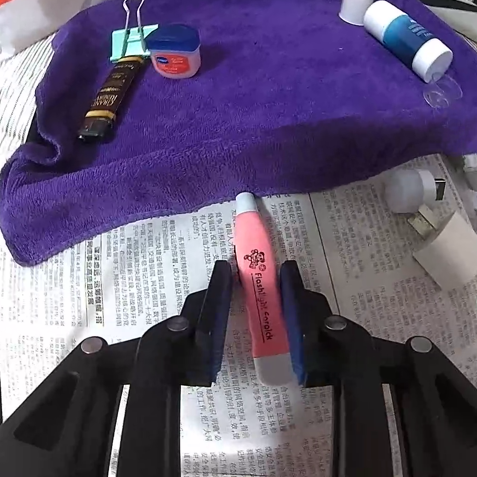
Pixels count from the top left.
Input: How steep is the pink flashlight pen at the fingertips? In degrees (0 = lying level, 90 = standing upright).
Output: 1 degree.
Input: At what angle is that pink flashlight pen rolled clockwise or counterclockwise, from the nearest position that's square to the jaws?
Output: Counterclockwise by 12 degrees.
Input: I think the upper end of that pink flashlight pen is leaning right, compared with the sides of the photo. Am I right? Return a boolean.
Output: False
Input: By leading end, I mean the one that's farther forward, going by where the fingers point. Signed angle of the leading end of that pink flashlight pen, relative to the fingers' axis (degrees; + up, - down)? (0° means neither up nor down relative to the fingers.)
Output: 49
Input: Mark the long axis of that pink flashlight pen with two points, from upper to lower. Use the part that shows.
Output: (244, 192) and (278, 386)
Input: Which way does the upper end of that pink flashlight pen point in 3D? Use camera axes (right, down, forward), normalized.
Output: [-0.14, -0.94, 0.31]
